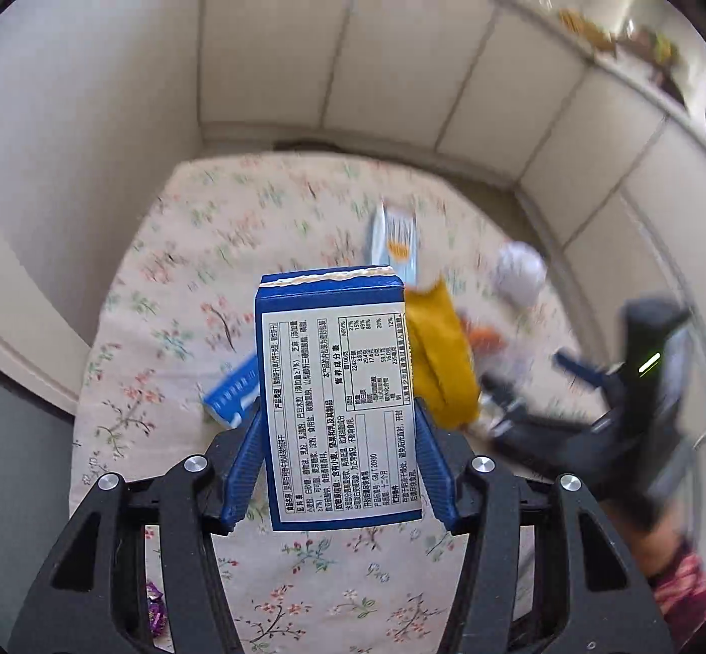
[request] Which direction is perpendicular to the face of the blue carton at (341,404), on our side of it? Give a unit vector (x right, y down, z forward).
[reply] (0.05, -0.18, -0.98)
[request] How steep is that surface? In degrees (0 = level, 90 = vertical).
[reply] 22°.
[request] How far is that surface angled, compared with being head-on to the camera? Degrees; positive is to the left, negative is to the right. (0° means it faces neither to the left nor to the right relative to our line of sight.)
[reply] -1
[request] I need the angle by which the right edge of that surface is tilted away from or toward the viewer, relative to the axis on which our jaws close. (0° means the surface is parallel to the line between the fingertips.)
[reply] 0°.
